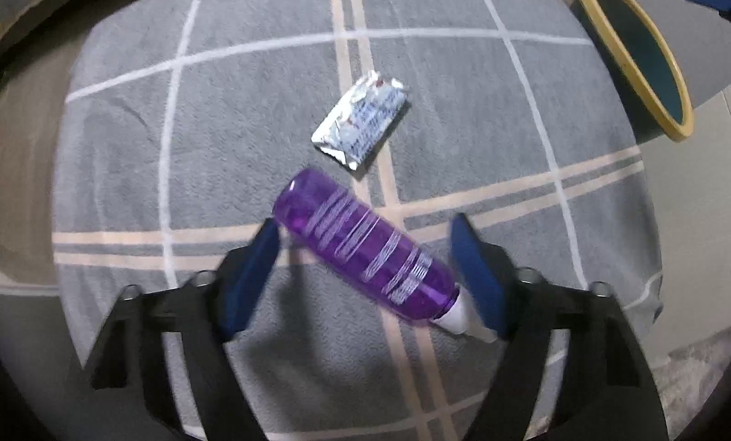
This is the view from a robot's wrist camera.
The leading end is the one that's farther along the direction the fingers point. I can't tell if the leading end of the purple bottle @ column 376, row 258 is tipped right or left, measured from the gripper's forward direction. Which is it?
Left

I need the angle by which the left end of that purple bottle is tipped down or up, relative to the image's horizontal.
Up by 36 degrees

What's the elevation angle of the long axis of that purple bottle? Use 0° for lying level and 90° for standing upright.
0 degrees

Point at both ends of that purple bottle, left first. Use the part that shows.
column 285, row 186 and column 471, row 322

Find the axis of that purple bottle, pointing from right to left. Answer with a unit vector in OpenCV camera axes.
(-0.79, -0.61, -0.02)

